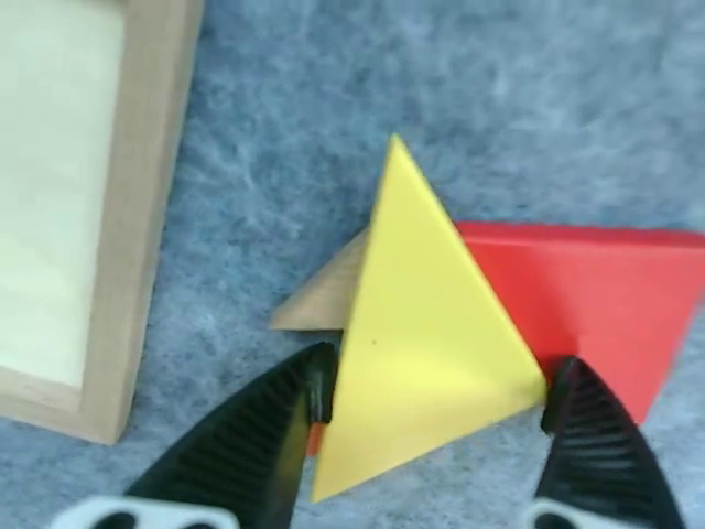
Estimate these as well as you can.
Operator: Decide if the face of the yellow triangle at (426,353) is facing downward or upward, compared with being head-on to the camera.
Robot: Down.
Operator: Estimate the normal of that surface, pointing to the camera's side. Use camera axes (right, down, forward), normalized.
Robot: (0.04, 0.48, -0.87)
